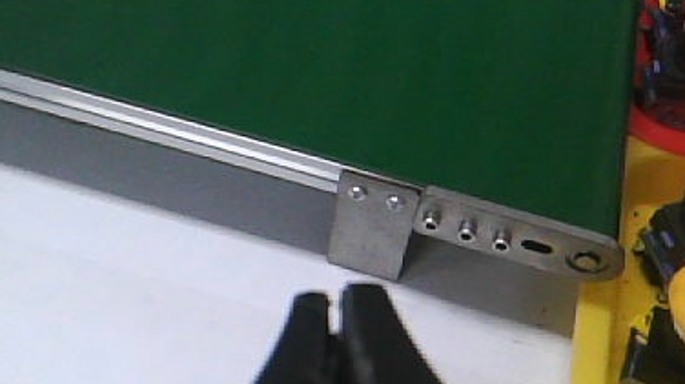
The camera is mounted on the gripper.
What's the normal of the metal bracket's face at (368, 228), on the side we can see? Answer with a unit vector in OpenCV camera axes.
(-0.29, 0.77, -0.56)
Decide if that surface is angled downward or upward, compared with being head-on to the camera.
down
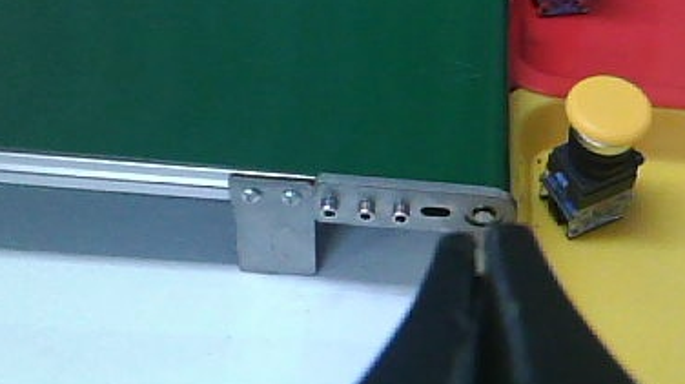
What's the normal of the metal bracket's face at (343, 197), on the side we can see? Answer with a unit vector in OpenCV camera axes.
(-0.11, 0.81, -0.58)
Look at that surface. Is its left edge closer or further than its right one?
further
